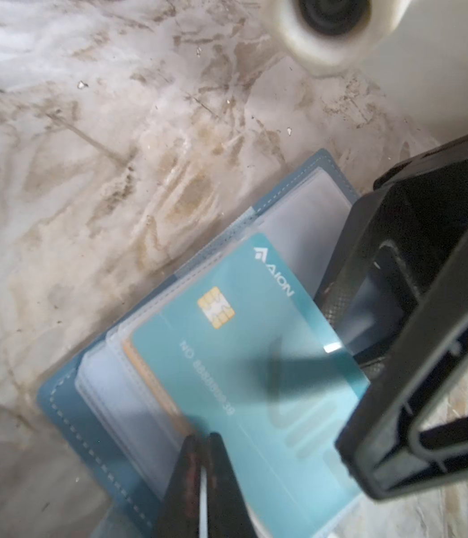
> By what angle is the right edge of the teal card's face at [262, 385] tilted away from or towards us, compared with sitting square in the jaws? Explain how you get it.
Normal (right, down, forward): (0.17, -0.12, -0.98)
Line between the fingertips: (0.99, 0.00, 0.12)
Result: Away by 3 deg
